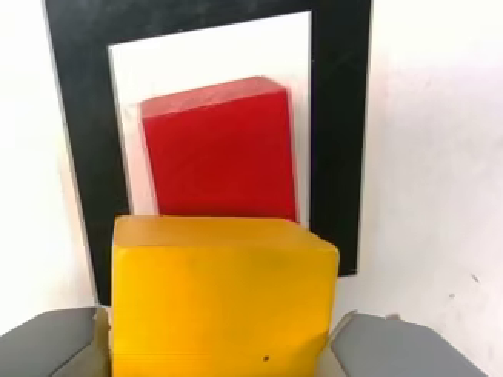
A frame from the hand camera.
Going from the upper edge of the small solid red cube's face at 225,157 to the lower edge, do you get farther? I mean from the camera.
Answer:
Yes.
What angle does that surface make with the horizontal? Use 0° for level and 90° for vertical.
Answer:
3 degrees.
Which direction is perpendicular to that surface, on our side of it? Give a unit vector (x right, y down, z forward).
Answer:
x=0.12, y=0.23, z=-0.97
